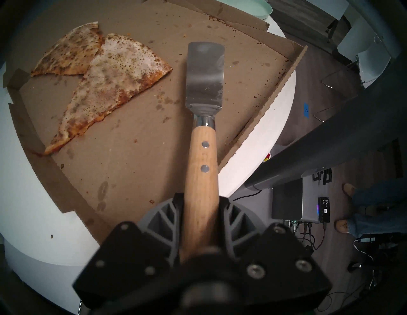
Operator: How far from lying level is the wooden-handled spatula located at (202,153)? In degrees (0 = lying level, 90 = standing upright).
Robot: 12°
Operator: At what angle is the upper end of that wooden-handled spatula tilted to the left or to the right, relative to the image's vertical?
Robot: right by 2°
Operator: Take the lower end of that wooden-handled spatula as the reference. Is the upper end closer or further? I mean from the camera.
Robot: further
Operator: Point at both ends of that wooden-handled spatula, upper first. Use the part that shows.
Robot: (206,41) and (198,263)
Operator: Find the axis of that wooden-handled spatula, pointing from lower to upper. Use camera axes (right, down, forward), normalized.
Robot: (0.03, -0.86, 0.52)
